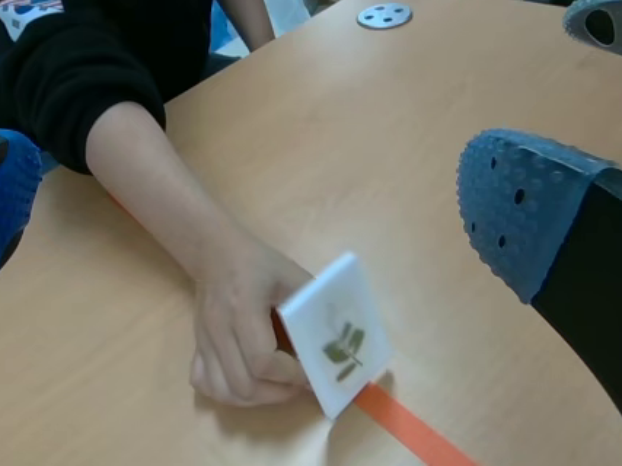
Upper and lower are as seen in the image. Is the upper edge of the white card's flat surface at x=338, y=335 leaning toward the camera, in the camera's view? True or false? true
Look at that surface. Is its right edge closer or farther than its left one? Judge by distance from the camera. farther
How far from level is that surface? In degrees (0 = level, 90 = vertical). 74 degrees
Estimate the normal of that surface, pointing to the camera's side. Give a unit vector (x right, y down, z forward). (0.65, 0.24, -0.72)
